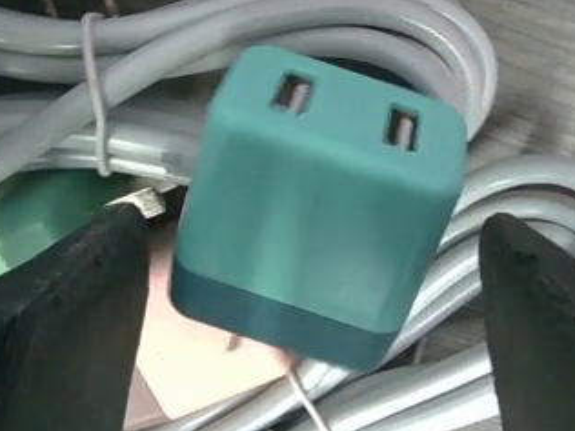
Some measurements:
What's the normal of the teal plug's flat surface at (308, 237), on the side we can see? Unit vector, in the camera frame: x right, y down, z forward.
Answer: x=-0.12, y=0.43, z=-0.90
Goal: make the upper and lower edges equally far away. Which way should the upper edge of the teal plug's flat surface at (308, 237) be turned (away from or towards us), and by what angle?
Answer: turn it 27 degrees away from us
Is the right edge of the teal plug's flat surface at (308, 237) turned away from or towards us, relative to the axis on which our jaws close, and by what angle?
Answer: 5 degrees towards
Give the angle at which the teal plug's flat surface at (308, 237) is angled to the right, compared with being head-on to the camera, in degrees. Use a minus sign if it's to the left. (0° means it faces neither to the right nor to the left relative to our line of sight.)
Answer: -6
